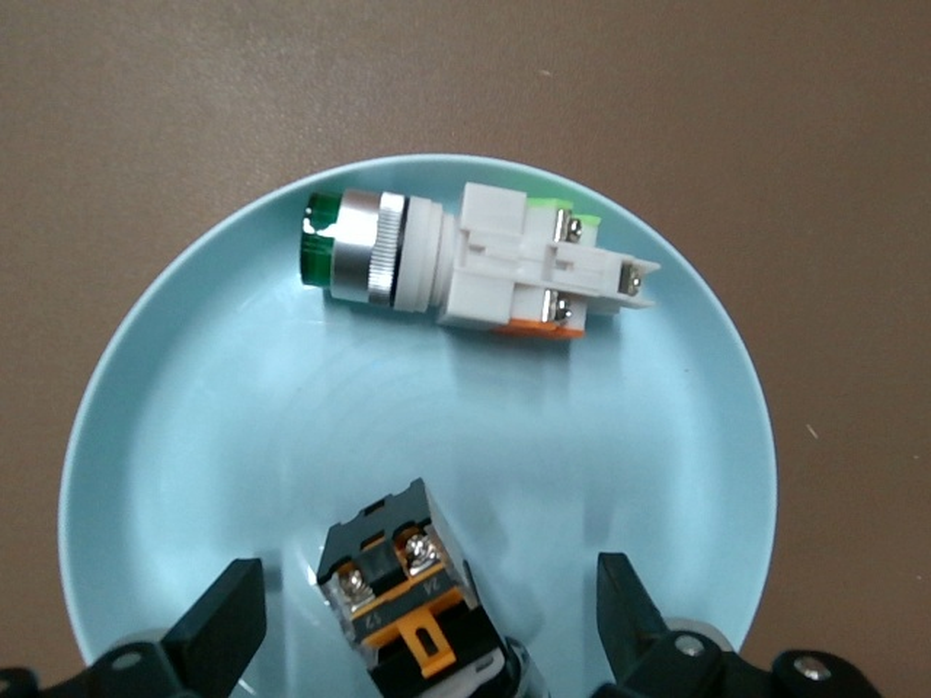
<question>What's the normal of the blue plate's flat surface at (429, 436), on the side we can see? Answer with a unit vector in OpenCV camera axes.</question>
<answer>(0.14, 0.01, -0.99)</answer>
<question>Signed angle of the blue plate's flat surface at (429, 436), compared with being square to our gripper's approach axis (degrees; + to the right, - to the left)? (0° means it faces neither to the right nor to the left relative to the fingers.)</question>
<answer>9</answer>
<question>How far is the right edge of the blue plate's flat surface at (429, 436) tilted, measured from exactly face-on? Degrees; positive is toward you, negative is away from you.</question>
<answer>-4</answer>
